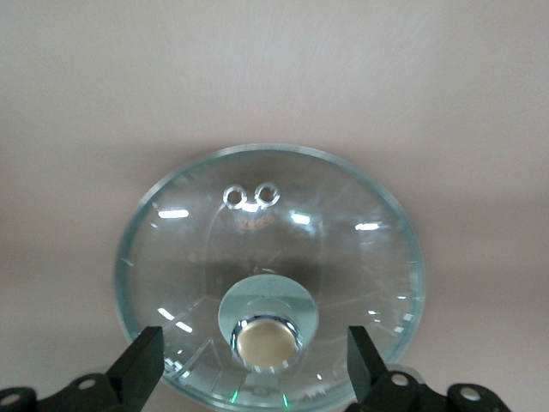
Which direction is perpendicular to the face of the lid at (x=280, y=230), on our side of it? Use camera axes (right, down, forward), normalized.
[0.00, 0.29, -0.96]
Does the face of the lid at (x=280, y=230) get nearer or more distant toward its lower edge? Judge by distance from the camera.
More distant.
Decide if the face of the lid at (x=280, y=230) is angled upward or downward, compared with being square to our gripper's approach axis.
Downward.
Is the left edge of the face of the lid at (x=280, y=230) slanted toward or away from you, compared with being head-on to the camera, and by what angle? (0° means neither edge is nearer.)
1 deg toward me.
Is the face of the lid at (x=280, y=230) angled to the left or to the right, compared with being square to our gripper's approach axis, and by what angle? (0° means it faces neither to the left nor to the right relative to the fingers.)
0 deg.
